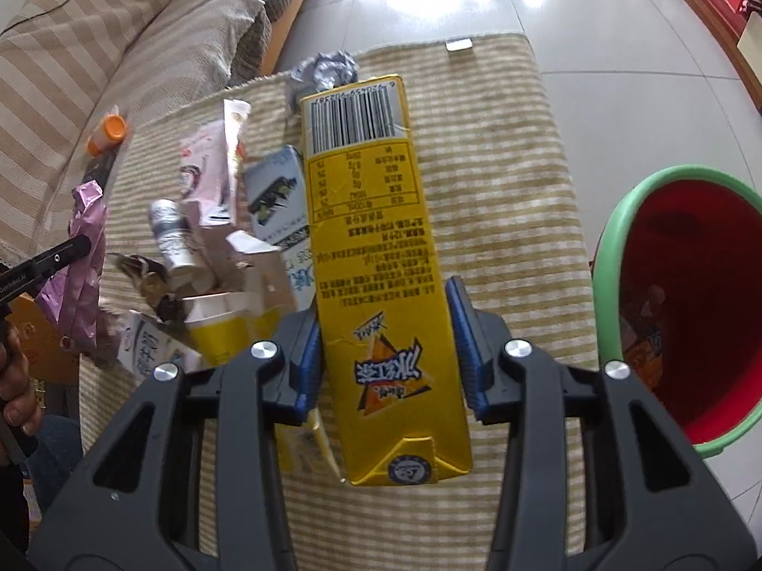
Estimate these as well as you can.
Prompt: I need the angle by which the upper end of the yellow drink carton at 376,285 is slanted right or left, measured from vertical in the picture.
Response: left by 8 deg

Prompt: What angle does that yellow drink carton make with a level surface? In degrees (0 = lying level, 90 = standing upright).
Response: 10 deg

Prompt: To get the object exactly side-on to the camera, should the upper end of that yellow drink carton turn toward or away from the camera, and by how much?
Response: turn it toward the camera by 5 deg

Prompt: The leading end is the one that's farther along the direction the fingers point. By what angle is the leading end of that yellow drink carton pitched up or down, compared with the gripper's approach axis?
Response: up by 58 deg

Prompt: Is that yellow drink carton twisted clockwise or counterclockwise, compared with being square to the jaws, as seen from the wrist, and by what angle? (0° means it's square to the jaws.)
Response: counterclockwise by 9 deg

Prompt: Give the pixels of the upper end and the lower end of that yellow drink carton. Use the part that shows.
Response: 352,79 and 407,486

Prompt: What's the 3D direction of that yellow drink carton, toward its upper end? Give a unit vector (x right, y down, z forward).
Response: [-0.13, -0.99, 0.05]

